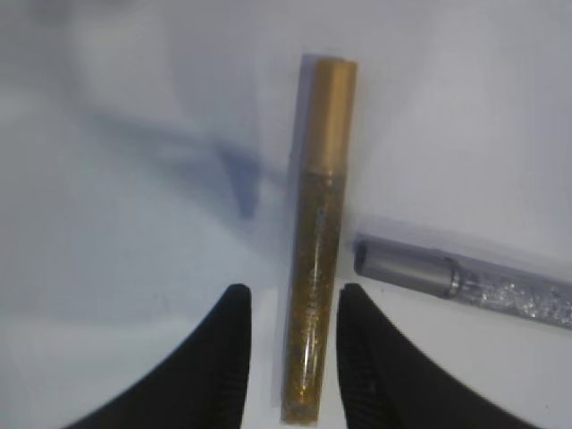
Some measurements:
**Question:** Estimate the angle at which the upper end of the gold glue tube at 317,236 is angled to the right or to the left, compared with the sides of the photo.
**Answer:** 6 deg right

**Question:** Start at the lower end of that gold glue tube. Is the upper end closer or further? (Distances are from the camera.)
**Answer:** closer

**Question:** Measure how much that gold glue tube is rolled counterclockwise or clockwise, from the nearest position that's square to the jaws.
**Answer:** 4 deg CW

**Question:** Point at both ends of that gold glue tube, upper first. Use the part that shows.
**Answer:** 335,59 and 298,425

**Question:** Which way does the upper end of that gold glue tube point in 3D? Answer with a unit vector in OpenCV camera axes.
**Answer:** x=0.07, y=-0.93, z=-0.35

